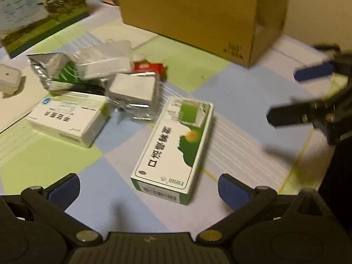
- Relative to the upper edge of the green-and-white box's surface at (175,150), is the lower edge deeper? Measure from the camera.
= no
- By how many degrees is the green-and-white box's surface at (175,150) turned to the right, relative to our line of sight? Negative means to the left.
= -3
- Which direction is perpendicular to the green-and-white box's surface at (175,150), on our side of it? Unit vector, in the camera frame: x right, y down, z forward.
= x=-0.05, y=-0.61, z=-0.79
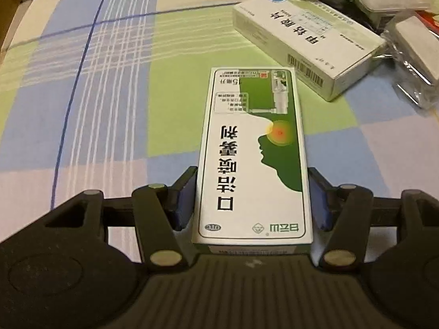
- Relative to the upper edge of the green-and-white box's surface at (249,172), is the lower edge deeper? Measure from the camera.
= no
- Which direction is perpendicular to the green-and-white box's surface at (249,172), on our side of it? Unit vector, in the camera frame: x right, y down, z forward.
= x=-0.09, y=-0.49, z=-0.87
